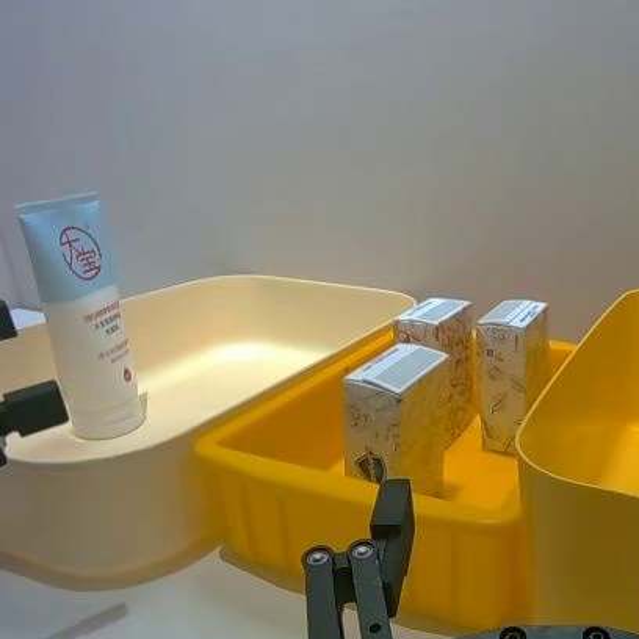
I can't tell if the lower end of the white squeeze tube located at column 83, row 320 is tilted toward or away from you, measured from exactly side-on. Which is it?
away

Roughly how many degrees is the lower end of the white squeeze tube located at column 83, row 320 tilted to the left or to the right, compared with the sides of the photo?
right by 13°

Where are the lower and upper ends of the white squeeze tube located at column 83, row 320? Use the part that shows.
column 109, row 439 and column 55, row 194

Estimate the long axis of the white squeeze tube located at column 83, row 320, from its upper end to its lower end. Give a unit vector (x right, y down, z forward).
[0.07, 0.97, 0.24]

